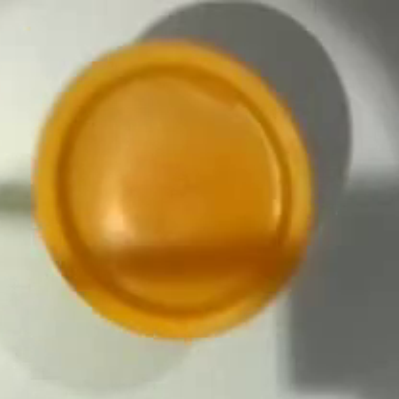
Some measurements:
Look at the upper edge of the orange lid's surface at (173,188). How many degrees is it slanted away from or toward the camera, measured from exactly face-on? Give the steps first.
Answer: Normal (right, down, forward): [0.02, 0.11, -0.99]
Result: Toward by 6 deg
